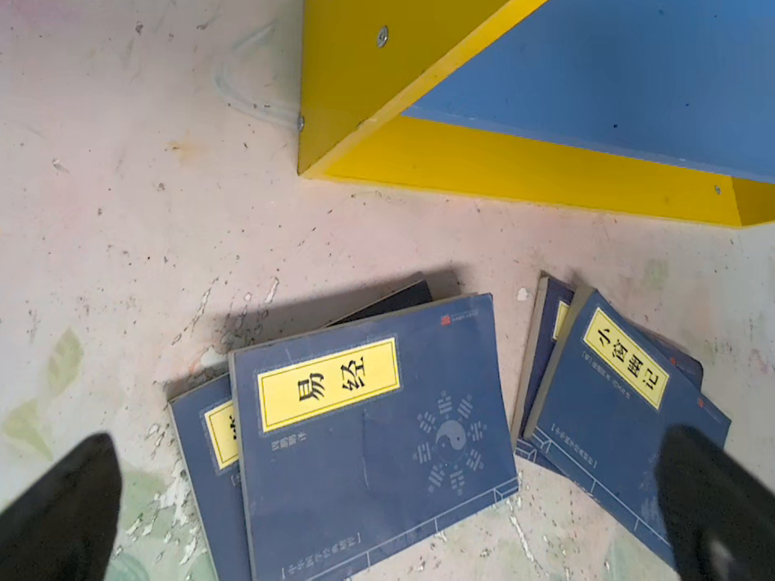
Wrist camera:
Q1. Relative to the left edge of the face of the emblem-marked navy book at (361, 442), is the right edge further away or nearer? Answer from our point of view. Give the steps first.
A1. Normal (right, down, forward): [0.46, 0.01, -0.89]
Result: Further away.

